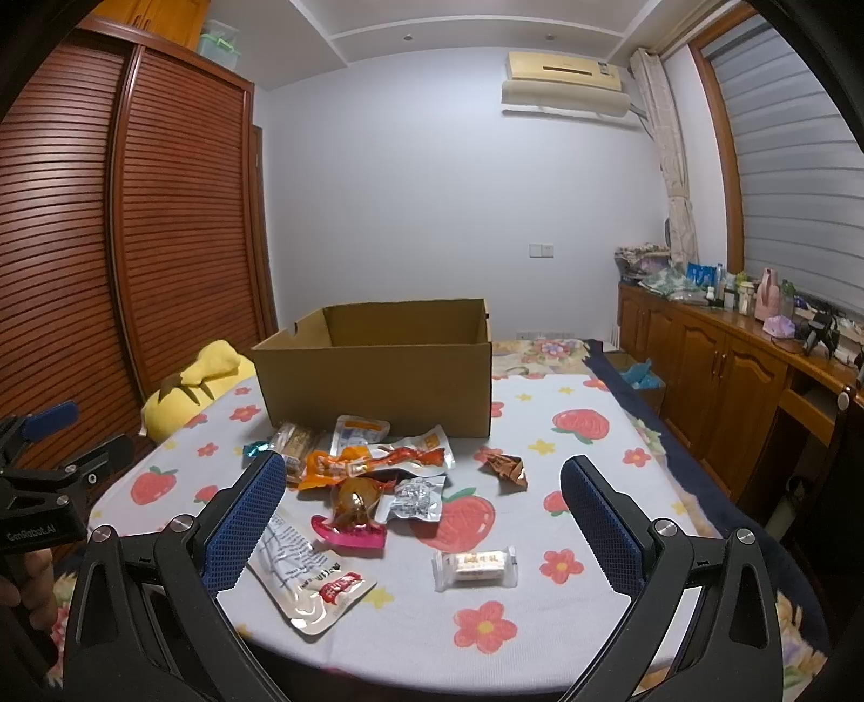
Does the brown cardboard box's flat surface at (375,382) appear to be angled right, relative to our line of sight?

no

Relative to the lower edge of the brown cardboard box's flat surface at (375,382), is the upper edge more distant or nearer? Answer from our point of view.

nearer

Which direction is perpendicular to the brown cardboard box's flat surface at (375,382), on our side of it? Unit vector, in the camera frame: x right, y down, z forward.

(-0.12, 0.39, -0.91)

